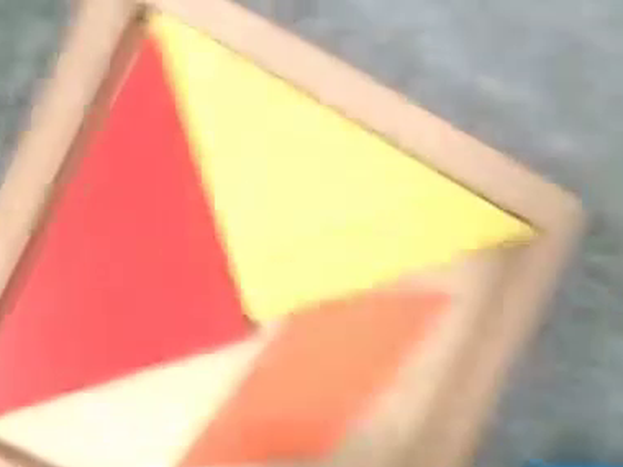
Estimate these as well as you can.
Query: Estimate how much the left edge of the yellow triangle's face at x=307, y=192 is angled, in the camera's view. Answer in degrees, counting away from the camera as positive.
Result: -14
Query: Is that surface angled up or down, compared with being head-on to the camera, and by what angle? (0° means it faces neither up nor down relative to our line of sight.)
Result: Up by 12°.
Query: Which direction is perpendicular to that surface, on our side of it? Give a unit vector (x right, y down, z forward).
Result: (0.24, -0.15, -0.96)
